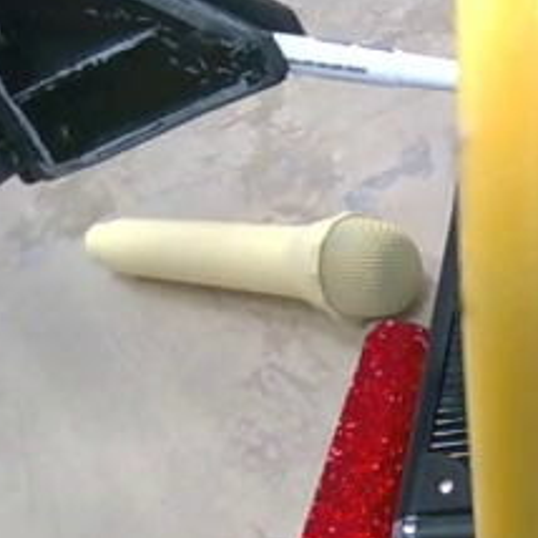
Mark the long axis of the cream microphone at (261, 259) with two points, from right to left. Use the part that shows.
(421, 274) and (86, 244)
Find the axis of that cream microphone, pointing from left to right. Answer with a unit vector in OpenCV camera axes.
[0.62, 0.04, -0.78]
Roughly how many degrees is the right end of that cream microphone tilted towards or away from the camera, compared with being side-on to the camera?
53 deg towards
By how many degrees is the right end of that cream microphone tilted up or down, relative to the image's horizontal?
5 deg down
